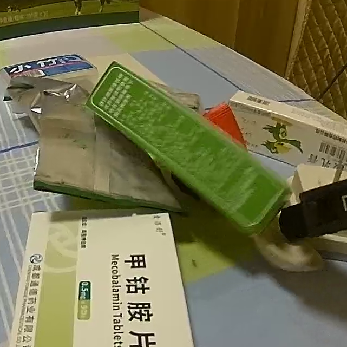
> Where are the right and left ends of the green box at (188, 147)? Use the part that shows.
(276, 217) and (96, 83)
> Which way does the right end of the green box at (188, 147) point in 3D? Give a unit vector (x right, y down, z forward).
x=0.76, y=0.59, z=-0.27
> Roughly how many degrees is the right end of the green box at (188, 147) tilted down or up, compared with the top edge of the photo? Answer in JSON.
{"direction": "down", "degrees": 37}
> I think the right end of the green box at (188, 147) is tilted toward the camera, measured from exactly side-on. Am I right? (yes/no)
Yes.
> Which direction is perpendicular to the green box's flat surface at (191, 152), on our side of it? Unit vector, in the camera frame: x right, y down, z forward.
x=-0.29, y=-0.06, z=-0.96
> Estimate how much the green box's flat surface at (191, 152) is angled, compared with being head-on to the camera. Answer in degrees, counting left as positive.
14
